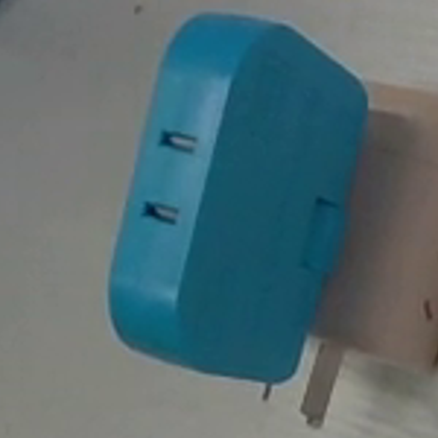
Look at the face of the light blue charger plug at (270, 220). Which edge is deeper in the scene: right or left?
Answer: the right edge
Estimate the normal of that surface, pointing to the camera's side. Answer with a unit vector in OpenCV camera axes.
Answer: x=0.78, y=0.17, z=-0.60
